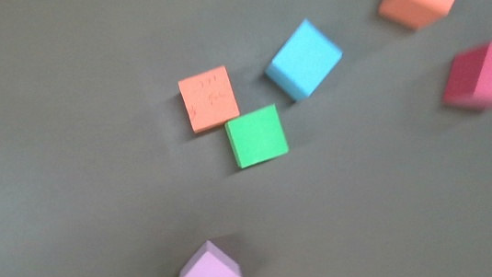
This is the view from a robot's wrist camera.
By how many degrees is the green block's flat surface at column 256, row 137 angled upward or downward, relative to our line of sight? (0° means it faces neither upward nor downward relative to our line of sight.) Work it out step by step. Normal (right, down, forward): (0.09, 0.01, -1.00)
Result: 0 deg
